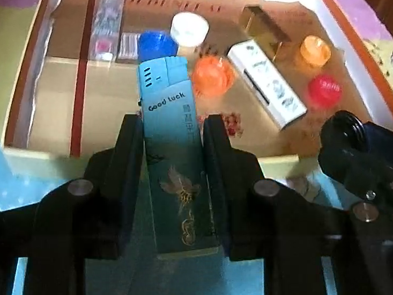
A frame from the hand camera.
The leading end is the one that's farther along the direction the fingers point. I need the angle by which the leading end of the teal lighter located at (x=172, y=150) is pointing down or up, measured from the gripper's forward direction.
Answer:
up by 35°
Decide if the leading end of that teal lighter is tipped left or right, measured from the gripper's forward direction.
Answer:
left
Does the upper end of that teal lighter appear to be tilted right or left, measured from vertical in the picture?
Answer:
left
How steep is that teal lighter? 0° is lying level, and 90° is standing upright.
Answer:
7°
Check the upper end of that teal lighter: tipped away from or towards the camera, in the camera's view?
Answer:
away
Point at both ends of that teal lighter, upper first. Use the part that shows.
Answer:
(x=155, y=45) and (x=190, y=254)
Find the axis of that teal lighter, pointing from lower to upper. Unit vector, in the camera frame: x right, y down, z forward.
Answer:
(-0.19, -0.92, 0.34)
